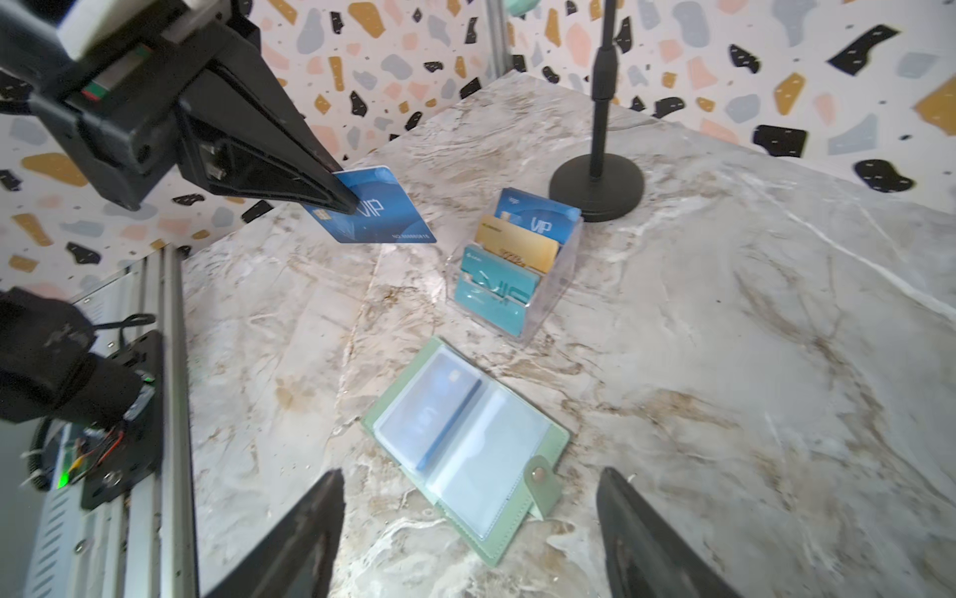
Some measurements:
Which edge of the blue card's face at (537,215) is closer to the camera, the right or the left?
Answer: Right.
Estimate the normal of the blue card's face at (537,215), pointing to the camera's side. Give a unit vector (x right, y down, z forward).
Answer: [-0.58, 0.05, -0.81]
